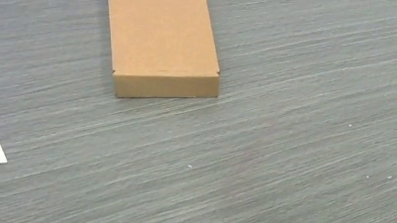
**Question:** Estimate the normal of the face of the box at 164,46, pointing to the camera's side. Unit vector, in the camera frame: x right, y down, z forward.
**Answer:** [0.02, -0.64, -0.77]

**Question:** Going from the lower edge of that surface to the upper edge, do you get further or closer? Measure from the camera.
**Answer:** Further

